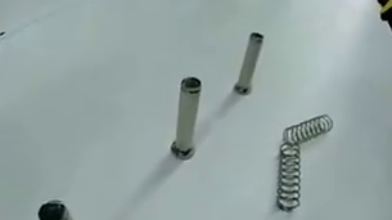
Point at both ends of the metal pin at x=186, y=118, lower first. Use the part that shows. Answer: x=181, y=159 and x=192, y=77
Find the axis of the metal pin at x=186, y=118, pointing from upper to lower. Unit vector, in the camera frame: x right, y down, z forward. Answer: [-0.12, 0.74, 0.66]
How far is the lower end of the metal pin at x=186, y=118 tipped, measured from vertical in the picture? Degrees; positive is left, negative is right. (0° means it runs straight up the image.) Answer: 8
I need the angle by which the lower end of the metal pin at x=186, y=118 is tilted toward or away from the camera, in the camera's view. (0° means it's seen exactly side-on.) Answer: away from the camera by 44 deg
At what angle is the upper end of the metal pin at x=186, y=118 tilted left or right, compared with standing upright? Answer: right by 1 deg
